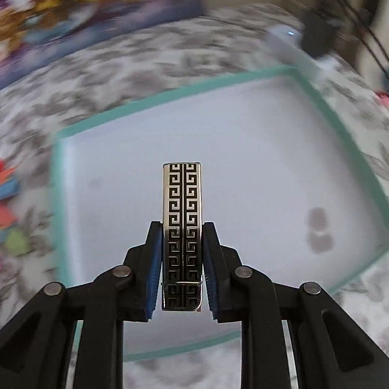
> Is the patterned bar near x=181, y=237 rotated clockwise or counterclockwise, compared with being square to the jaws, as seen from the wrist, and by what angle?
counterclockwise by 1 degree
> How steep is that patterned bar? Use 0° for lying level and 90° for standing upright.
9 degrees
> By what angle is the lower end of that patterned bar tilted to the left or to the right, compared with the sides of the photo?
to the right by 1 degree
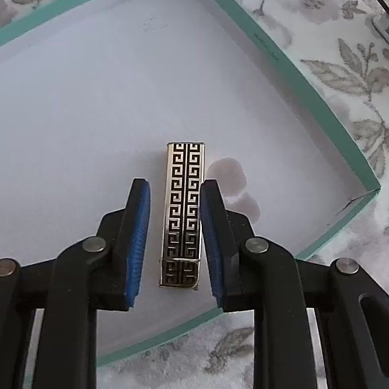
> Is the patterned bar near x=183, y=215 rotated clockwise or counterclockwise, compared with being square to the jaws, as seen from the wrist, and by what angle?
clockwise by 4 degrees
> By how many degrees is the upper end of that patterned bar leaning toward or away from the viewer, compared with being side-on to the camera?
away from the viewer by 5 degrees
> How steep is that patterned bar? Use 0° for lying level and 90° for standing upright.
2 degrees
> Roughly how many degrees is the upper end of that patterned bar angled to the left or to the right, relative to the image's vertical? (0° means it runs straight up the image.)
to the right by 3 degrees
